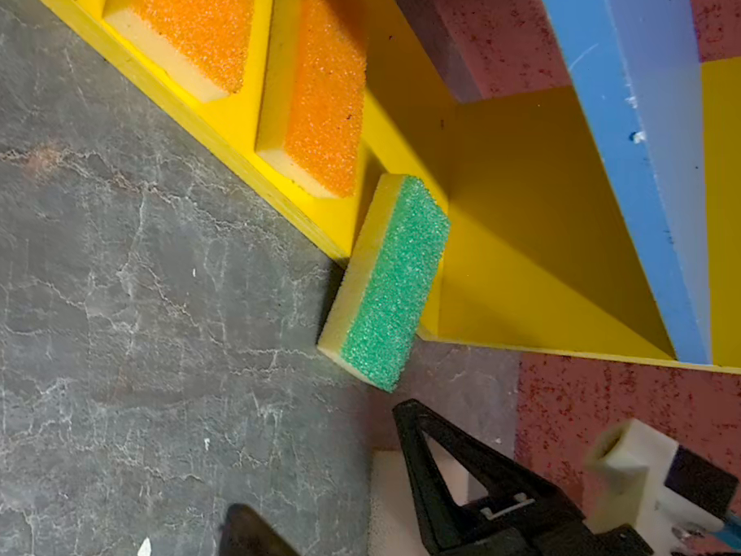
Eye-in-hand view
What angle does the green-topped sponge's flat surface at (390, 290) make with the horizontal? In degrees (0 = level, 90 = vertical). 9 deg
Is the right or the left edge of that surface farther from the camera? the right edge
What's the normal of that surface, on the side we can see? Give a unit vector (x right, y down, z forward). x=0.88, y=0.08, z=-0.46
